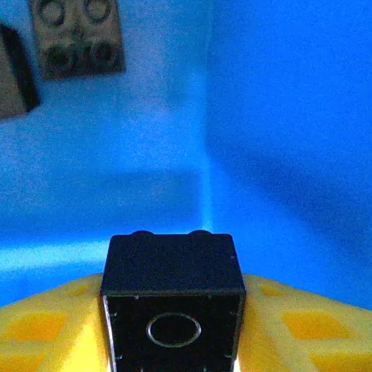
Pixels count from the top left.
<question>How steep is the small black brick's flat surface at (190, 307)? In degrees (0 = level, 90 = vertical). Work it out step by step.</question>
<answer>Normal (right, down, forward): (0.07, 0.51, -0.85)
Up: (0.26, 0.31, -0.91)
Result: 17 degrees.</answer>
